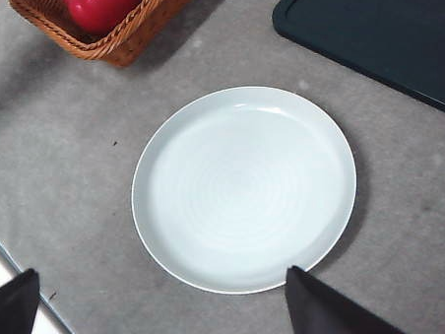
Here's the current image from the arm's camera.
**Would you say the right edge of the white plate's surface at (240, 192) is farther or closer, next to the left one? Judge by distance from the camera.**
Closer

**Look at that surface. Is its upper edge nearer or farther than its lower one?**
Farther

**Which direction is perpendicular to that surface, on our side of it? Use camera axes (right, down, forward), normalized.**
x=-0.22, y=-0.41, z=-0.89

